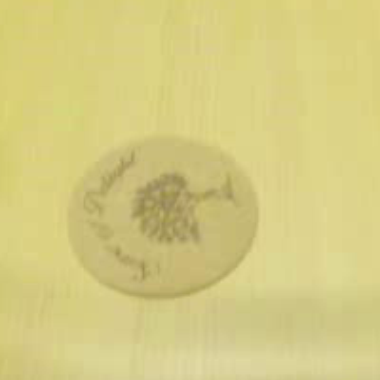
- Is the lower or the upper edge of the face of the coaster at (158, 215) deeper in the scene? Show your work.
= Normal (right, down, forward): [-0.02, -0.53, -0.85]
Result: Upper.
